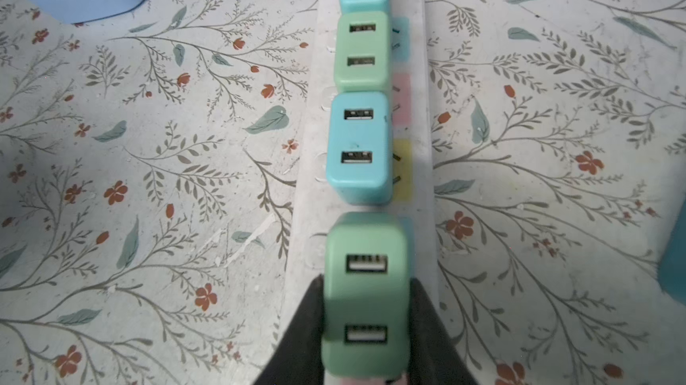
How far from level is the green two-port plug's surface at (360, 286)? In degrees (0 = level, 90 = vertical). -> 10°
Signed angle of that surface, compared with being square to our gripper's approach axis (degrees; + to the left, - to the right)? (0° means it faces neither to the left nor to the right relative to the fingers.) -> 2
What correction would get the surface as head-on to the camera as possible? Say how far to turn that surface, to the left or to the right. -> turn it right by 2°
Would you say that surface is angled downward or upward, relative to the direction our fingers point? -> up
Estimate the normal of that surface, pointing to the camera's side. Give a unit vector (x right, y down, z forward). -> x=-0.10, y=-0.03, z=-0.99
